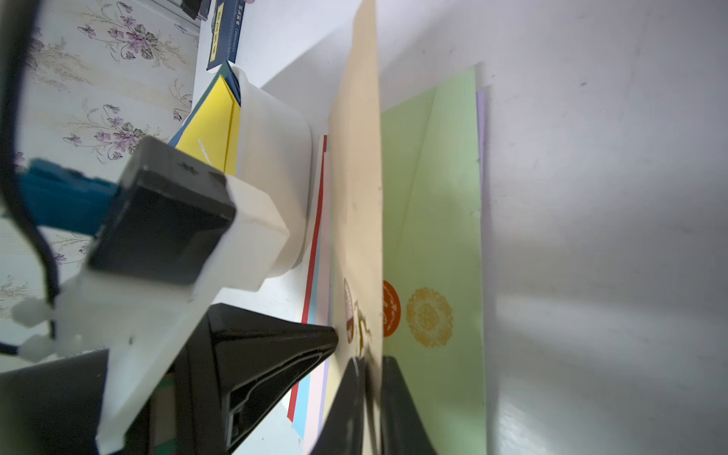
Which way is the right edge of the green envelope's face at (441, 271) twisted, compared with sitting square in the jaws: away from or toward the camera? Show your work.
Normal (right, down, forward): [-0.69, -0.08, -0.72]
Line between the fingertips: [1.00, 0.01, -0.01]
Result: toward
